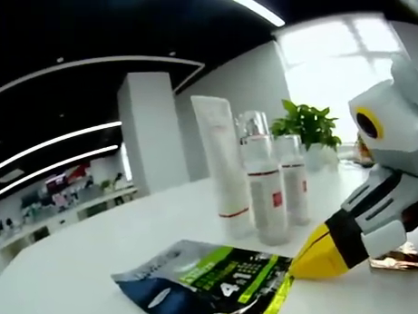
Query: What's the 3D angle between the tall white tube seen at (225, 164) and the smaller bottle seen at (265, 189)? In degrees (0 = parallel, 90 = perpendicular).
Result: 0 degrees
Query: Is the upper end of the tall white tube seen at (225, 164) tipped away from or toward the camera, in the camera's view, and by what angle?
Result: away by 4 degrees
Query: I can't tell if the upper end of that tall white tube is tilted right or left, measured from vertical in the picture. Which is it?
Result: left
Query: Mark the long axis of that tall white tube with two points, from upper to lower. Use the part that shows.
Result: (208, 92) and (239, 237)
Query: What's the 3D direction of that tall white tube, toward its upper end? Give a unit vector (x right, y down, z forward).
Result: x=-0.21, y=-0.97, z=0.11
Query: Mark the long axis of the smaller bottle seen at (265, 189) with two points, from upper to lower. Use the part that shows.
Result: (254, 135) and (273, 245)
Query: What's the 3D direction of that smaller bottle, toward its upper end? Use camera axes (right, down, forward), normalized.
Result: x=-0.21, y=-0.97, z=0.11
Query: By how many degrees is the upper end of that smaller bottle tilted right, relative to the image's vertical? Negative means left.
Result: -9
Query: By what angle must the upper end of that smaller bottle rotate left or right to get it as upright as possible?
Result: turn it right by 2 degrees
